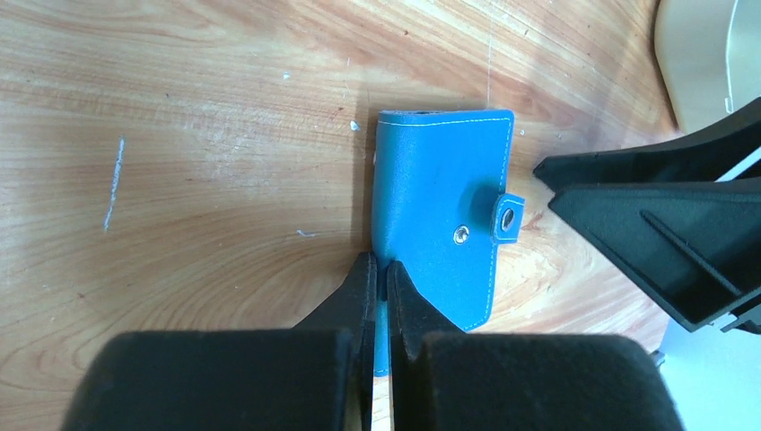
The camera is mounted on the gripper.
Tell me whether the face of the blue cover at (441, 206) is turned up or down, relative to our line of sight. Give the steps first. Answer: Normal (right, down, forward): (0.61, 0.31, -0.73)
Result: down
